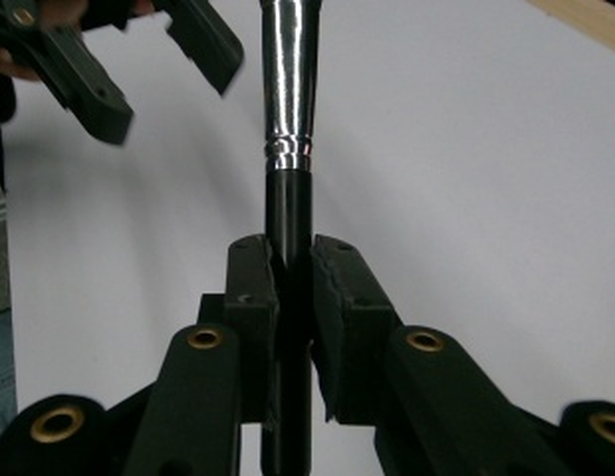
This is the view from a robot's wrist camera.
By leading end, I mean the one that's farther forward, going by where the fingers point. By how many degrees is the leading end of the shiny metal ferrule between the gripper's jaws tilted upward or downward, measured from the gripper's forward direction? Up by 71°
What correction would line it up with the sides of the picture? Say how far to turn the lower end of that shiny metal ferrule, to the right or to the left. Turn it right by 3°
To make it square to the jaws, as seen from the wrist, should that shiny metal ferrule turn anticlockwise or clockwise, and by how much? Turn it anticlockwise by 3°
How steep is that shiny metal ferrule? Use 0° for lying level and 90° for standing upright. 34°
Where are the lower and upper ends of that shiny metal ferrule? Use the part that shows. (286, 170) and (296, 0)
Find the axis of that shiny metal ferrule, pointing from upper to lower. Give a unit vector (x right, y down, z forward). (-0.06, 1.00, -0.02)
